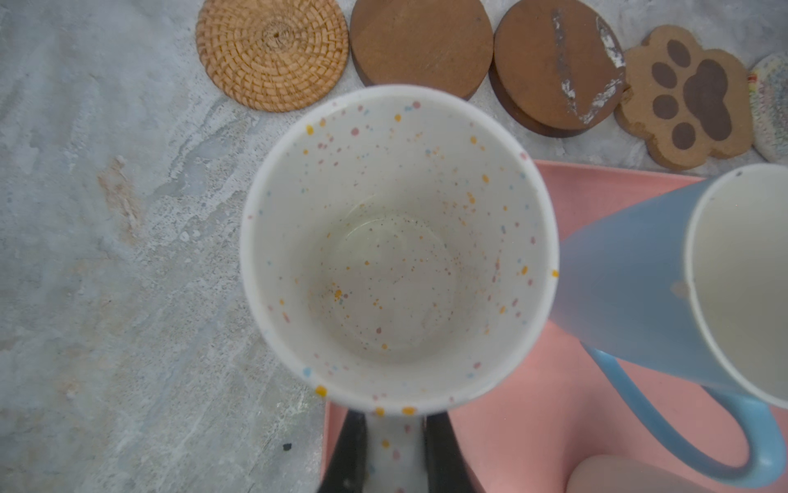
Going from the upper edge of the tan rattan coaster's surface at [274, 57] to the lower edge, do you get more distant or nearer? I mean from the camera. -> Nearer
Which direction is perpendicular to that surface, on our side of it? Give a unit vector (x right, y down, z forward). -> [0.11, -0.13, -0.99]
